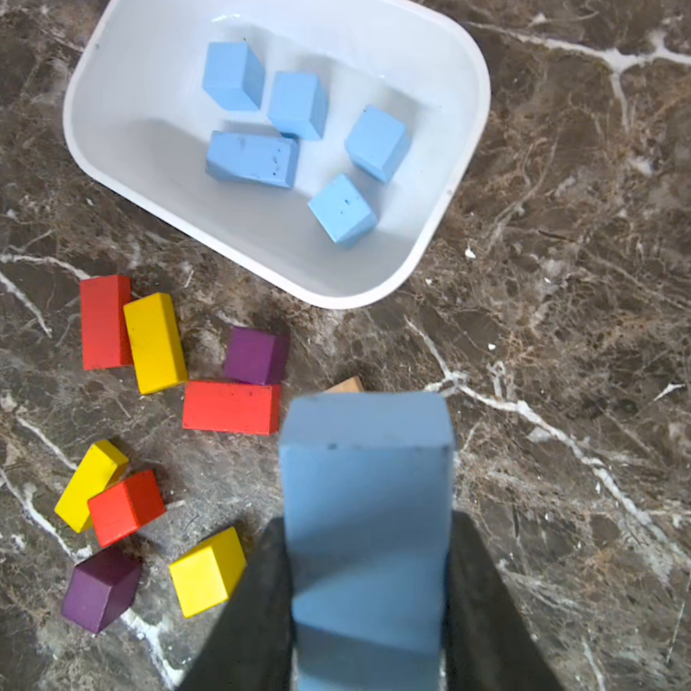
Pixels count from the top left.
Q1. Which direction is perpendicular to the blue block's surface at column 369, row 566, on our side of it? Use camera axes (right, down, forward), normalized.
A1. [-0.07, 0.39, -0.92]

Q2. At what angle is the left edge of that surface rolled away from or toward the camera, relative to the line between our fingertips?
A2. 1 degree away.

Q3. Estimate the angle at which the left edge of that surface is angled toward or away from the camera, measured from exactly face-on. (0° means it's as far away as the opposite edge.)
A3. 2 degrees away.

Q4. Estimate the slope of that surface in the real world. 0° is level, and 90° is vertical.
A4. 25 degrees.

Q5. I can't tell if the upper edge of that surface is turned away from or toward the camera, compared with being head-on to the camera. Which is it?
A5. Toward.

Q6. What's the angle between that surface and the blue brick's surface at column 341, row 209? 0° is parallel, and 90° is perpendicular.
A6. 21 degrees.

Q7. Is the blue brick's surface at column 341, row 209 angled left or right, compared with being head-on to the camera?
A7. Left.

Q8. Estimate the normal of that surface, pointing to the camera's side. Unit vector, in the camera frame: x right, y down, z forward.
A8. [-0.25, 0.09, -0.96]

